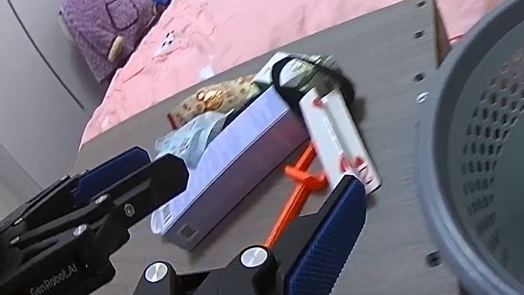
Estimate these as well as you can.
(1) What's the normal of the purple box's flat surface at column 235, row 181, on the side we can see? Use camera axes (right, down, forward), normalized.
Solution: (0.25, 0.52, -0.82)
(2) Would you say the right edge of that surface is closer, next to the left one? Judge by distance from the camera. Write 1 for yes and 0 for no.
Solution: 0
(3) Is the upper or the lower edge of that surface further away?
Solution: Lower
